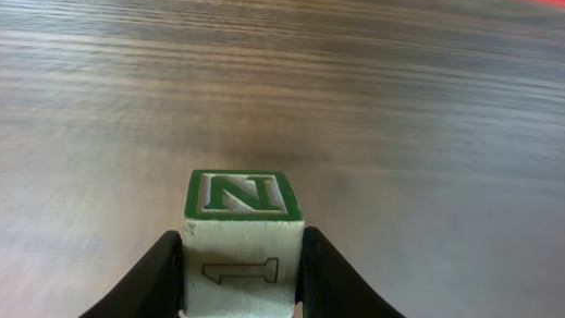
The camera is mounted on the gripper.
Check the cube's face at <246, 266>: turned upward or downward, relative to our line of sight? Down.
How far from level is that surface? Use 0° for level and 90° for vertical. 5°.
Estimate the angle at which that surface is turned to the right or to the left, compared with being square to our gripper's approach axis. Right by 2°.
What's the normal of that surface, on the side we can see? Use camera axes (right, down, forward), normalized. x=0.15, y=0.28, z=-0.95
